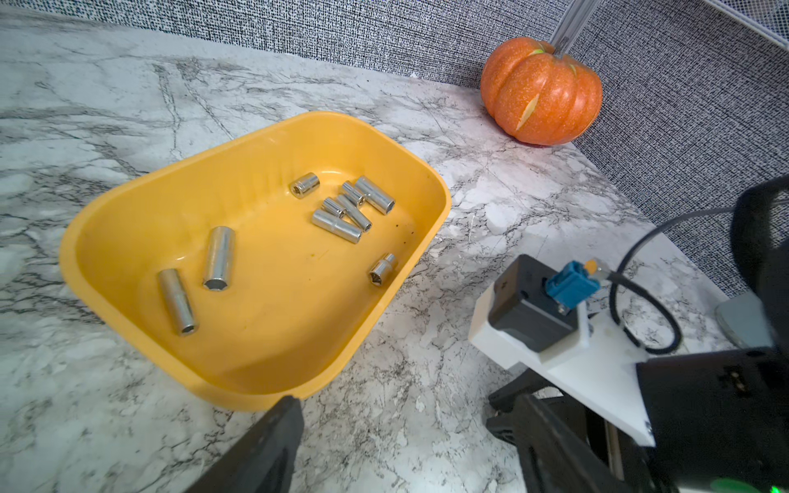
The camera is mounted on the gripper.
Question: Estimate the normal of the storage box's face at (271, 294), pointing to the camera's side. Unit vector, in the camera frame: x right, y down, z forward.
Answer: x=0.32, y=-0.58, z=-0.75

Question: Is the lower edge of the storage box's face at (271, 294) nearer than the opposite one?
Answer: yes

